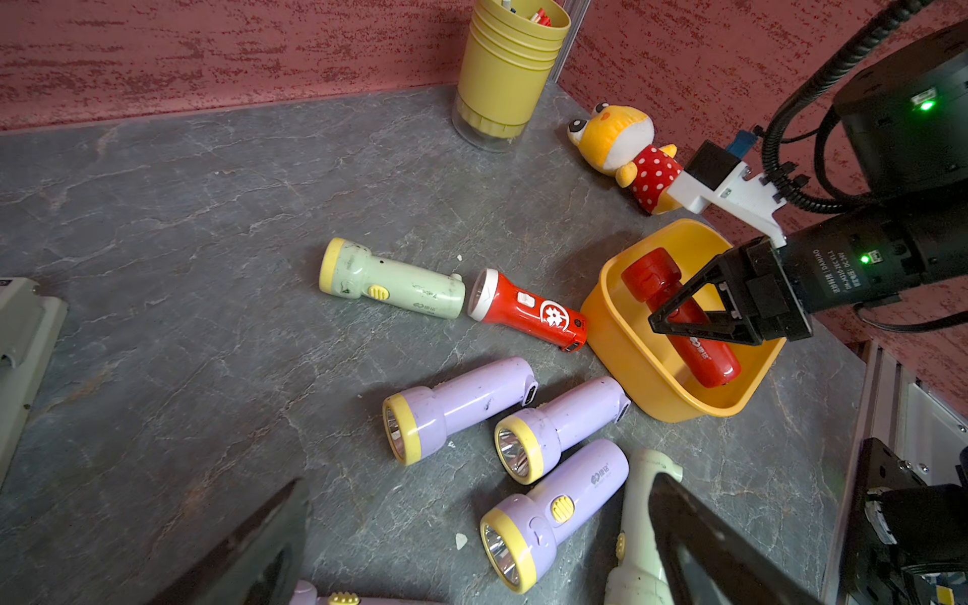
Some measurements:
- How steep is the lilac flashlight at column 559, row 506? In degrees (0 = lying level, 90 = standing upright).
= 5°
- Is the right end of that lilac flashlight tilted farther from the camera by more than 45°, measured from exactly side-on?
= no
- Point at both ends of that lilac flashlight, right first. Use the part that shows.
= column 620, row 449 and column 493, row 567
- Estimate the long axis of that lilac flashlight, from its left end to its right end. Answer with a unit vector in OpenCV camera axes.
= [0.78, -0.25, 0.58]
